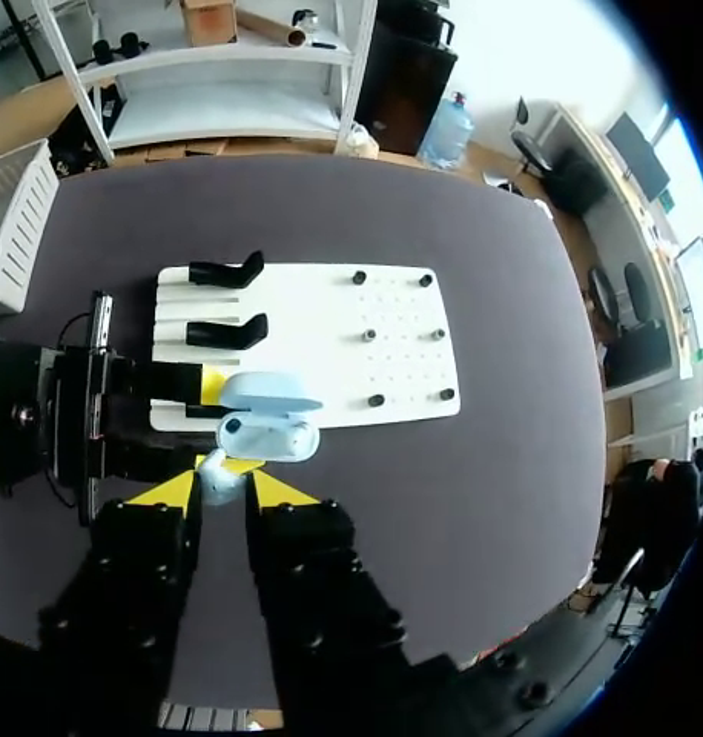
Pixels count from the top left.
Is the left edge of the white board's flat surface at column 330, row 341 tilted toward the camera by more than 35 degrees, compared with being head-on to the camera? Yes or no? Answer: No
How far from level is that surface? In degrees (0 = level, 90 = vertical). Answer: 0 degrees
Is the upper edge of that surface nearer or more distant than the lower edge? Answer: More distant
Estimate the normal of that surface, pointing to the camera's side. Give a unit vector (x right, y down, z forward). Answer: [0.30, -0.23, -0.93]
